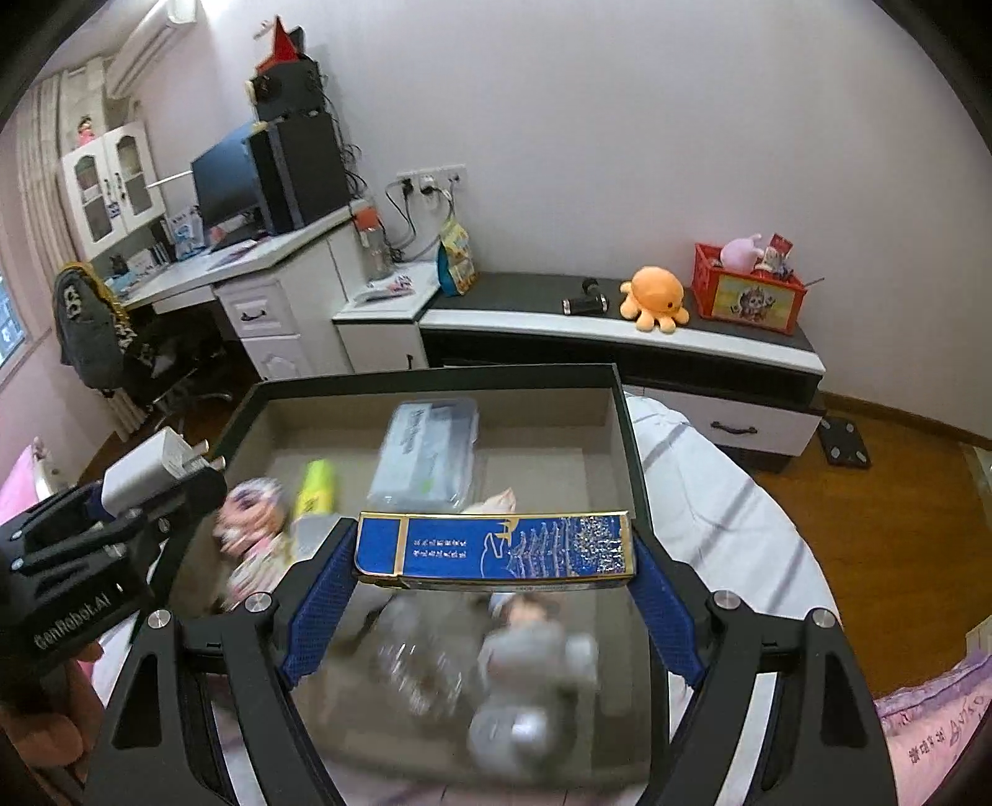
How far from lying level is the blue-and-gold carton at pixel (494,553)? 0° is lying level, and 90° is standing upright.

1°

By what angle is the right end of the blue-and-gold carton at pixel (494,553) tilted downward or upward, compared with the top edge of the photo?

Up by 1°

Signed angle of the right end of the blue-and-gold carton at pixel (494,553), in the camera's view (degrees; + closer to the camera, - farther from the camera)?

5

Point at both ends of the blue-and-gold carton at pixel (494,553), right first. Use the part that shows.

(634,546) and (355,549)

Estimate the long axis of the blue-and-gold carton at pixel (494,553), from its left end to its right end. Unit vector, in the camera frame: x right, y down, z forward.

[1.00, -0.04, -0.07]

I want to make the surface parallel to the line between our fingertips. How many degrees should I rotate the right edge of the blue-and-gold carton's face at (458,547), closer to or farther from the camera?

Turn it farther from the camera by 6°

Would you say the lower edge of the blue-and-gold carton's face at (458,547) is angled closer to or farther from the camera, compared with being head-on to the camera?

Closer

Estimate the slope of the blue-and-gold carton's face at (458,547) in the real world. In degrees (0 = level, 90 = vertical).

8°

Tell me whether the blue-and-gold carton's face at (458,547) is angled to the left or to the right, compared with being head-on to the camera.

Left

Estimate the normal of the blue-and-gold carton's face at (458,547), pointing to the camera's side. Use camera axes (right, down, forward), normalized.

[-0.09, -0.64, -0.77]

